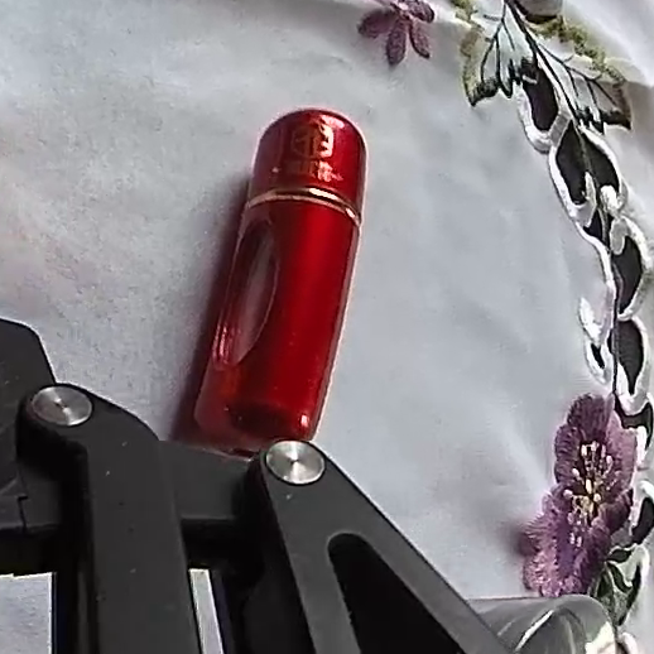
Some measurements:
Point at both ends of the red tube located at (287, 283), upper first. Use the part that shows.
(316, 109) and (242, 452)
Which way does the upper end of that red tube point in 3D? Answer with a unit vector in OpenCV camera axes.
(0.17, -0.93, 0.31)
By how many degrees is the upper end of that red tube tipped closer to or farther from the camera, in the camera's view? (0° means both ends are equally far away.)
farther by 22°
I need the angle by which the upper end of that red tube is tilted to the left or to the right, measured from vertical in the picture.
right by 12°
